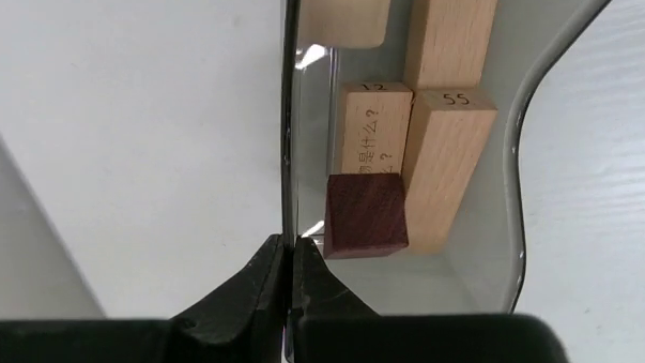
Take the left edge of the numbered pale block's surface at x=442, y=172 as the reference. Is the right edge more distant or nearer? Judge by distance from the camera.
more distant

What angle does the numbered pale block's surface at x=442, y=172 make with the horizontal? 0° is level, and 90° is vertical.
28°

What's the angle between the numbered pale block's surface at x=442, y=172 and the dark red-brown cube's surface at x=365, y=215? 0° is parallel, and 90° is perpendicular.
57°

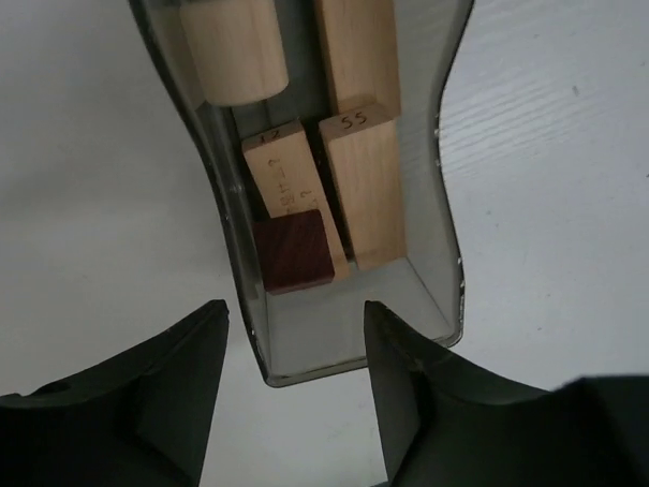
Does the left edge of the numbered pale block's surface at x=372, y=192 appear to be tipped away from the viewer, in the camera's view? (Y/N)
N

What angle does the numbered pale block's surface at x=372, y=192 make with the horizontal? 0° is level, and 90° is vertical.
5°

